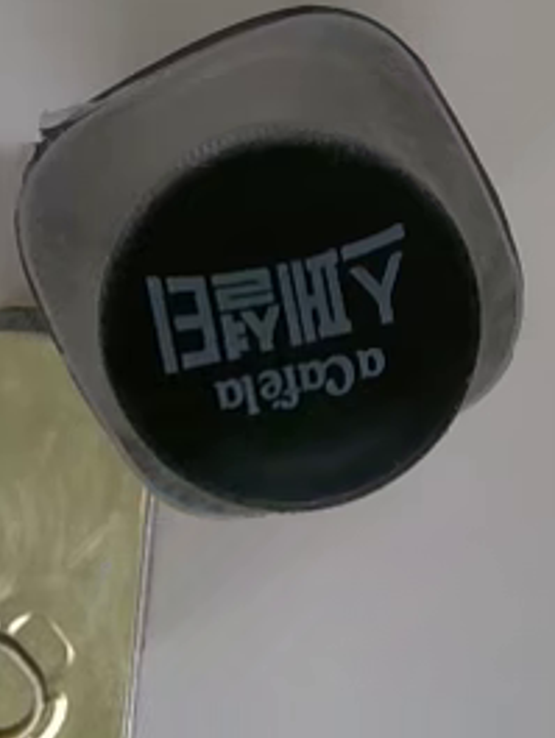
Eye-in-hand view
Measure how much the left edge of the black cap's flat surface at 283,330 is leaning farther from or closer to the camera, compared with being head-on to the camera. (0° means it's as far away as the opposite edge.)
1 degree closer to the camera.
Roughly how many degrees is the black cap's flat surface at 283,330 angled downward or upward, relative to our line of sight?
10 degrees downward.
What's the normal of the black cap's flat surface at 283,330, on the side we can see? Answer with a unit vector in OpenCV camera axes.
[0.02, 0.21, -0.98]
